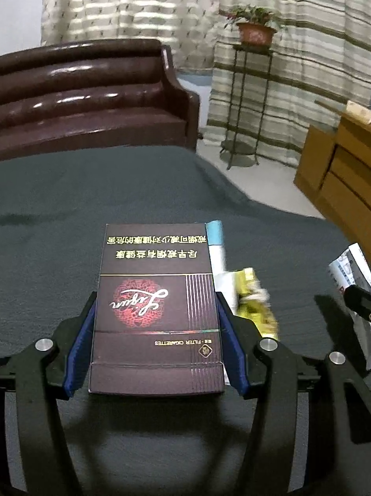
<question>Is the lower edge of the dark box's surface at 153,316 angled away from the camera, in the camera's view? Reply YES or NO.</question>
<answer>NO</answer>
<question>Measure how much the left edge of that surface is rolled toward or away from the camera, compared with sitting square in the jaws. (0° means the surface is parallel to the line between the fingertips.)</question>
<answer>2° away from the camera</answer>
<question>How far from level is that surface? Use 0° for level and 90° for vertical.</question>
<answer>10°</answer>
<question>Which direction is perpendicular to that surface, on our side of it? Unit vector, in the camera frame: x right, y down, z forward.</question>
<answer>x=0.07, y=-0.57, z=-0.82</answer>
